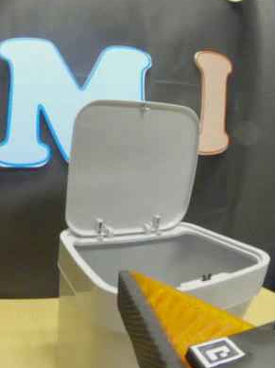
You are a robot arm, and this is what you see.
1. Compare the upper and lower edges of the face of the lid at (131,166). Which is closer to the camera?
upper
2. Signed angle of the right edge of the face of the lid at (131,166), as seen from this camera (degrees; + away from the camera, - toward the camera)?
28
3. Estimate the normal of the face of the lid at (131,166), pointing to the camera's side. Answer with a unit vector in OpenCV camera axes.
x=0.48, y=0.20, z=-0.85
